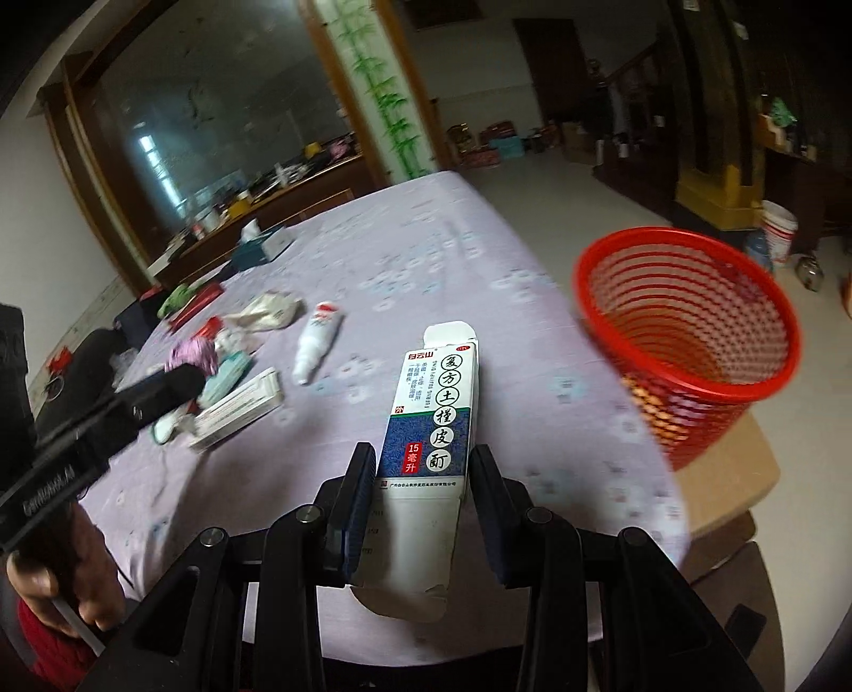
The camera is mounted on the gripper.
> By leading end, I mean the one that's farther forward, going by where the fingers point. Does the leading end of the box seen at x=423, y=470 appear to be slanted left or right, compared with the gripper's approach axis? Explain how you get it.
Ends: upper x=451, y=320; lower x=391, y=617
Axis, lower to upper (right, down, forward): [0.17, -0.66, 0.73]
Fingers: [-0.02, -0.19, 0.98]
Result: right
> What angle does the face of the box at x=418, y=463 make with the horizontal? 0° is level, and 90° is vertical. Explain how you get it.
Normal (right, down, forward): [-0.28, -0.74, -0.61]
Up: [-0.31, -0.72, -0.63]
Result: 3 degrees
